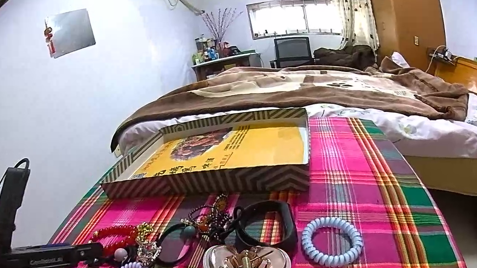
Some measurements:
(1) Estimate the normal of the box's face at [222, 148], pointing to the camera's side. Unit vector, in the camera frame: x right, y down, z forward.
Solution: [-0.20, -0.92, -0.34]
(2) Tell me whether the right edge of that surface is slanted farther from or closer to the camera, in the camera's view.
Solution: closer
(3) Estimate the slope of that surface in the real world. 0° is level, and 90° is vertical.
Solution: 0°
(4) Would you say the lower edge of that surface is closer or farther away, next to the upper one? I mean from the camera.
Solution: closer
